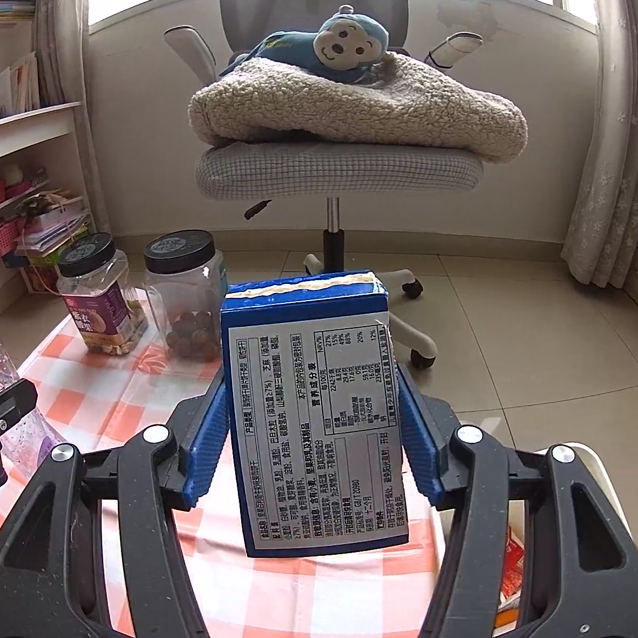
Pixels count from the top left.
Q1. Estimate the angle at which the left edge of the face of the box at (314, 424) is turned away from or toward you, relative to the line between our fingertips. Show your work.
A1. Normal (right, down, forward): (0.03, -0.19, -0.98)
Line between the fingertips: (1.00, 0.00, 0.02)
Result: Toward me by 1°.

